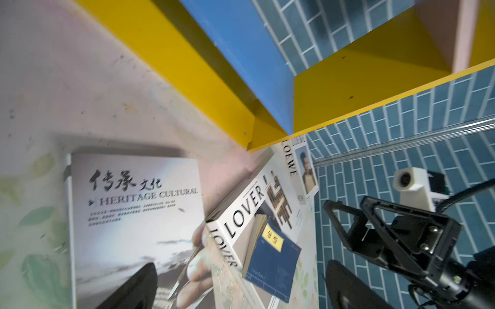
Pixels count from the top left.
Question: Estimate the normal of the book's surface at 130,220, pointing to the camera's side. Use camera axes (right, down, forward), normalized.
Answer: x=0.77, y=-0.25, z=-0.58

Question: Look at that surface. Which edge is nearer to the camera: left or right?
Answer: Left

